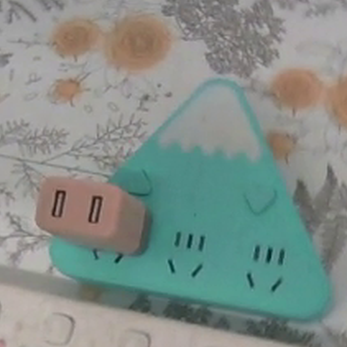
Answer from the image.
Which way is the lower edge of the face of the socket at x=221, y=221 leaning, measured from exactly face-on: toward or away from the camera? Toward
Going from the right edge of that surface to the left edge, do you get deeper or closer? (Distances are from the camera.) Deeper
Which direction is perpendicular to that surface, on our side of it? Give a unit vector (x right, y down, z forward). [-0.26, -0.29, -0.92]
